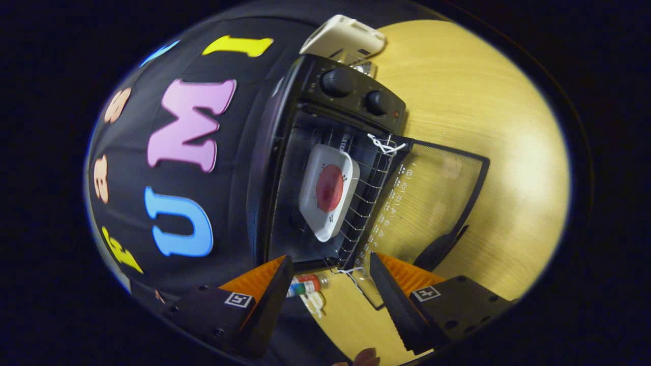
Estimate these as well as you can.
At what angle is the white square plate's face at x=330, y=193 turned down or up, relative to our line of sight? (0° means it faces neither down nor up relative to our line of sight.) up by 4 deg
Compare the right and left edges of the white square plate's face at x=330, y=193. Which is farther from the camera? left
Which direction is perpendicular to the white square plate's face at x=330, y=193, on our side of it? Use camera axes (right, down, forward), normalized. (-0.85, -0.08, -0.52)
